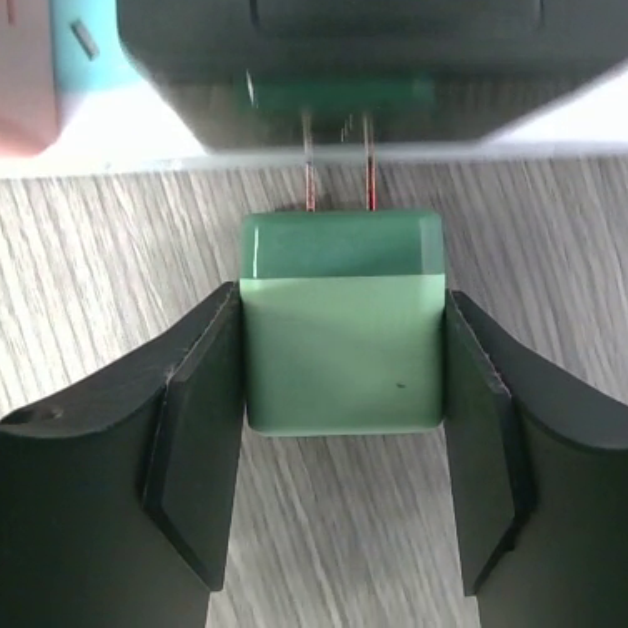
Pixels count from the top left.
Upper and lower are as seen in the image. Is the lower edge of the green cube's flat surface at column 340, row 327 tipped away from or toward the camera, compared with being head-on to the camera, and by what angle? away by 11°
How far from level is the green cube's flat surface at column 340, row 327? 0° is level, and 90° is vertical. 5°
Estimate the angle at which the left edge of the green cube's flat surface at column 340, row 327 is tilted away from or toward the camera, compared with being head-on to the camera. 0°
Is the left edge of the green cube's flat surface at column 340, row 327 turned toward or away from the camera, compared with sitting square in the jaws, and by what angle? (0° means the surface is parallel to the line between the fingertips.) toward by 1°
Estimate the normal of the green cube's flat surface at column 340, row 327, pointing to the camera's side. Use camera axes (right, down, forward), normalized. [-0.04, 0.16, -0.99]
